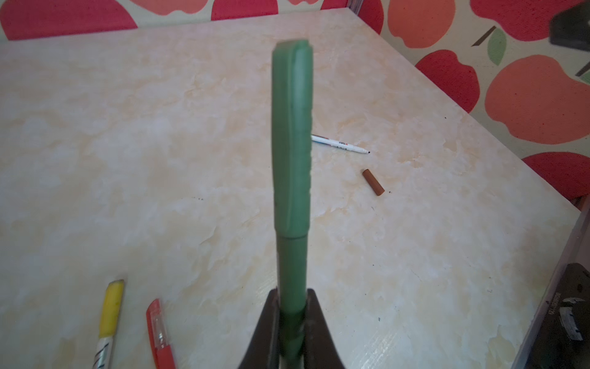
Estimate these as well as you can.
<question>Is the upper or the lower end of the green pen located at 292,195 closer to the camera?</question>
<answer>upper</answer>
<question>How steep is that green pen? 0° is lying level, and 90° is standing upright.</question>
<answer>47 degrees</answer>
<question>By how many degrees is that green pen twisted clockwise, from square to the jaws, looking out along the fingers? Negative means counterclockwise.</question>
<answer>0</answer>
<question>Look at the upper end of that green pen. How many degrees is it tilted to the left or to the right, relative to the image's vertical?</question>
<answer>0 degrees</answer>
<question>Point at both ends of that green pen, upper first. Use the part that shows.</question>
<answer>293,39 and 292,367</answer>
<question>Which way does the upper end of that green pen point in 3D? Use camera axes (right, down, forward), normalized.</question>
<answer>[0.01, -0.95, -0.32]</answer>
